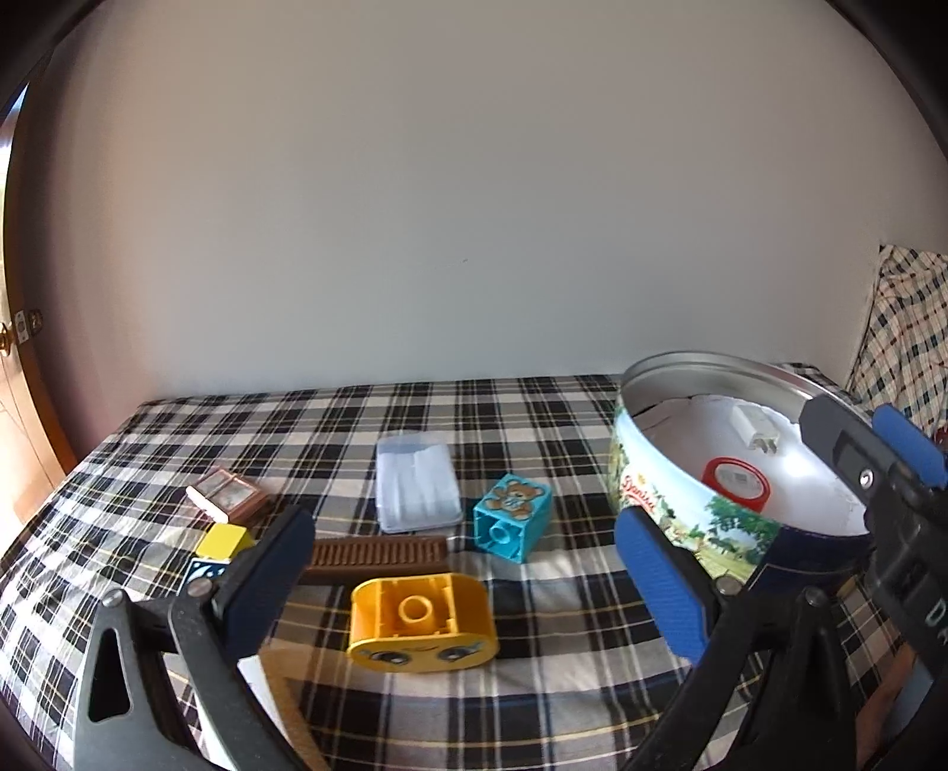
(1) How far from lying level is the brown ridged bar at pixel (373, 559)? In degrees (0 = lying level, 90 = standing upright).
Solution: 2 deg
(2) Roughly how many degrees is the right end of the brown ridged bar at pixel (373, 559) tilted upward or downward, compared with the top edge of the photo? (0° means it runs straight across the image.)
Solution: 5 deg up
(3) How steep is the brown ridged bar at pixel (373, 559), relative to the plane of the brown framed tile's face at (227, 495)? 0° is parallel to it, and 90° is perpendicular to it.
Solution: 3 deg
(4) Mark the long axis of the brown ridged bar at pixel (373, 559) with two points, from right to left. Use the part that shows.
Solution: (449, 551) and (297, 563)
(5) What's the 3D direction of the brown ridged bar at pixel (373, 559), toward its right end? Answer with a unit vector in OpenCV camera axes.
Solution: x=0.98, y=-0.12, z=0.12
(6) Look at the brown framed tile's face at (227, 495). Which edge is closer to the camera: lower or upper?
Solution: lower
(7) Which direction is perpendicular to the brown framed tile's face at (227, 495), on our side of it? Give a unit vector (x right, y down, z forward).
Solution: x=-0.02, y=-0.92, z=-0.39
